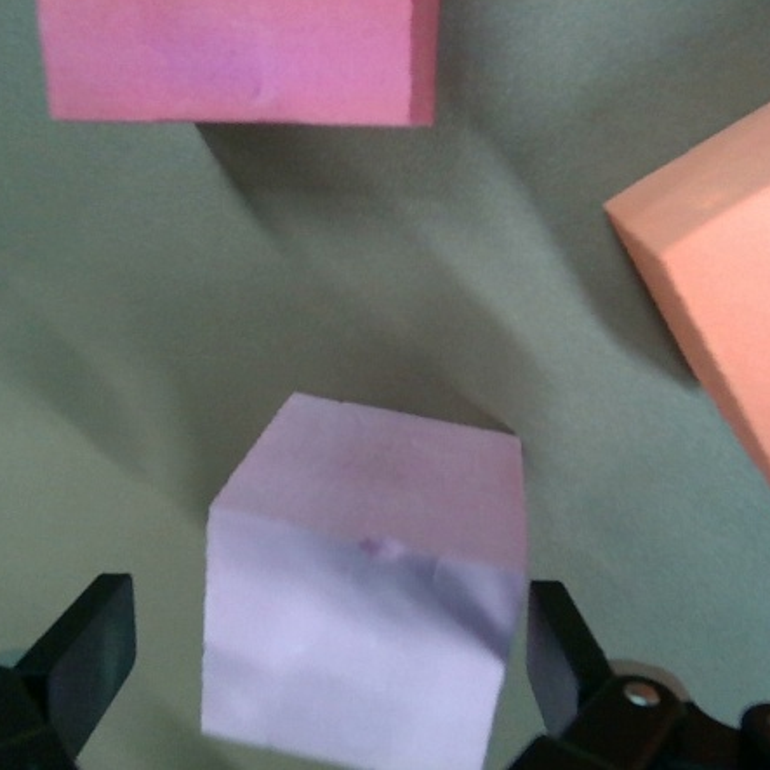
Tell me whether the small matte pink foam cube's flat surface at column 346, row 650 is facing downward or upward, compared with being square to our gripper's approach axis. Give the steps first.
Normal (right, down, forward): x=-0.13, y=0.34, z=-0.93
Fingers: x=-0.01, y=-0.12, z=0.99
Result: downward

